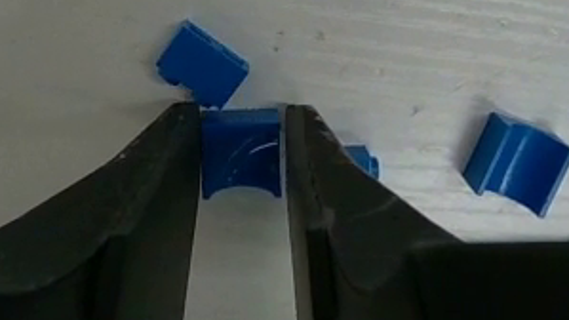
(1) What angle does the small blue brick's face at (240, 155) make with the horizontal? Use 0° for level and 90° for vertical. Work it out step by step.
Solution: Normal (right, down, forward): x=0.05, y=0.42, z=-0.91
Up: x=0.05, y=0.35, z=-0.93
Result: 4 deg
